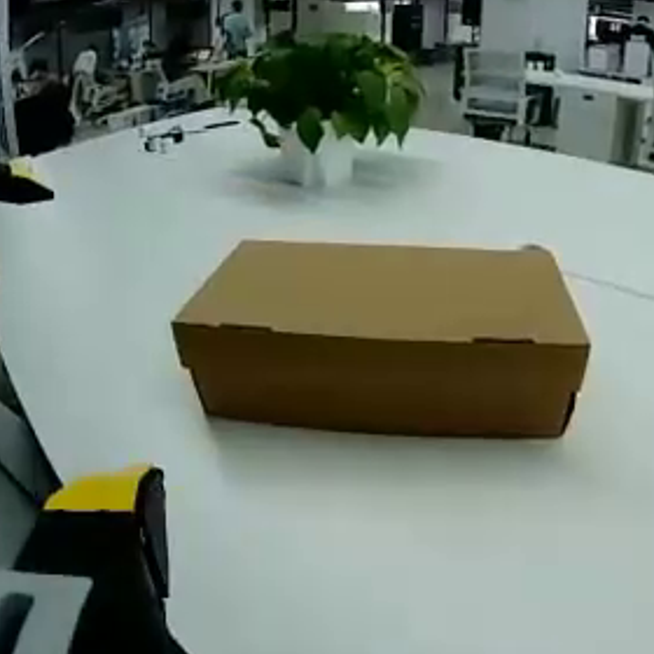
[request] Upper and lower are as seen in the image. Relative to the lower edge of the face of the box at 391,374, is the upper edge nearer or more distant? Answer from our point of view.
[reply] nearer
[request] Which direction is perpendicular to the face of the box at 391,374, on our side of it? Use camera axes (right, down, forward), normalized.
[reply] x=-0.22, y=0.58, z=-0.78
